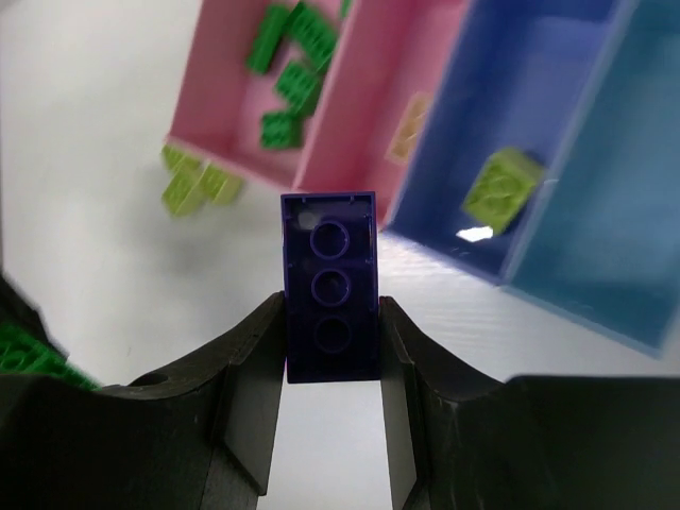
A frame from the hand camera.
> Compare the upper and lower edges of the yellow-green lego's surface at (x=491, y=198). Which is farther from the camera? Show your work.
Normal (right, down, forward): [-0.71, 0.43, -0.56]
Result: the lower edge
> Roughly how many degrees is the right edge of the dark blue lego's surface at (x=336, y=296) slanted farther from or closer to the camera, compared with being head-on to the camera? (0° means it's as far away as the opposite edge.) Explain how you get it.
Normal (right, down, forward): [-0.02, 0.01, -1.00]
Result: 2° closer to the camera
